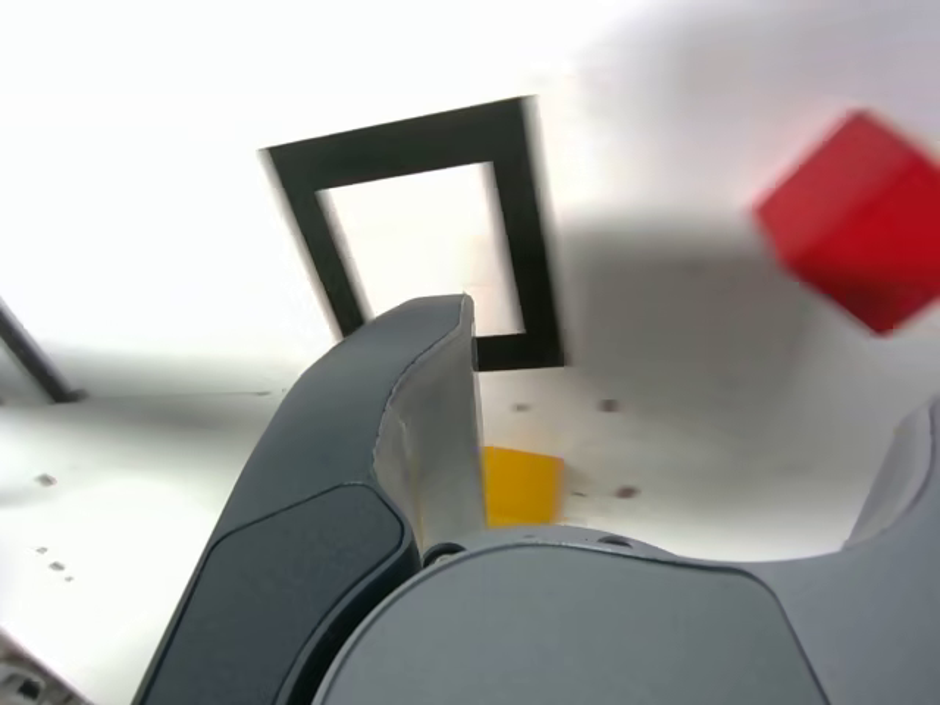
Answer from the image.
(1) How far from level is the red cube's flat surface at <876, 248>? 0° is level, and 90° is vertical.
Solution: 1 degree
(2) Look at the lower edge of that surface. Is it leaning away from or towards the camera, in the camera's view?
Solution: Away from the camera
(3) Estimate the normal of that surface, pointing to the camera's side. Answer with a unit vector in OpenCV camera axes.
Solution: x=-0.19, y=0.58, z=-0.79
